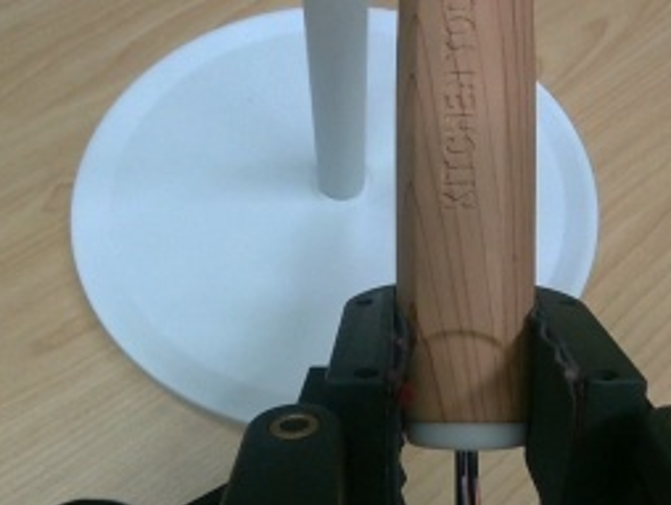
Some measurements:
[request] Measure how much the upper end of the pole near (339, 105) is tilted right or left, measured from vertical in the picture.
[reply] 1° left
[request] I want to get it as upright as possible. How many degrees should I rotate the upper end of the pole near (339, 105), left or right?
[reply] Turn it 1° left
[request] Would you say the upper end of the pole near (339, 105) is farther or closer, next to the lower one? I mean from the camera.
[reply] Closer
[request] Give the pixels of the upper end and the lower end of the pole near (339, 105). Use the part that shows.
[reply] (336, 0) and (341, 199)
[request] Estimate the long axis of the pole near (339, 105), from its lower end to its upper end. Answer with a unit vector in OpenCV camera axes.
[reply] [-0.02, -0.56, -0.83]
